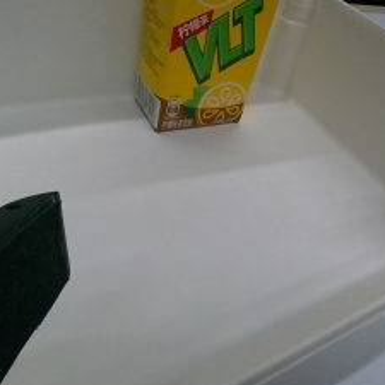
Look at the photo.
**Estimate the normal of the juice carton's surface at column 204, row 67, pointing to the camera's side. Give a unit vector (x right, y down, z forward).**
[0.40, 0.66, -0.63]

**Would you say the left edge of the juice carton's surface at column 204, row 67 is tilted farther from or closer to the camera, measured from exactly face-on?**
Closer to the camera.

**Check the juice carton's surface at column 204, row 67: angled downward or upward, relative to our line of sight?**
Downward.

